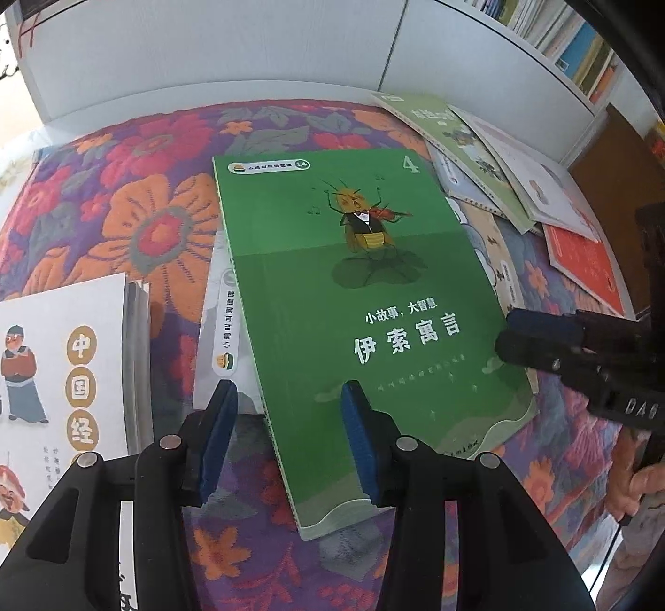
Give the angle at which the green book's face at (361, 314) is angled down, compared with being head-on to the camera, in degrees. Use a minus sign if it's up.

-22

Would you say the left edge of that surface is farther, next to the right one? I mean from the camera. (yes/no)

no

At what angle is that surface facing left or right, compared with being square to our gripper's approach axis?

right by 6 deg

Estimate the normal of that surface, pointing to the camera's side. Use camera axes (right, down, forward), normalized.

[0.24, -0.39, -0.89]

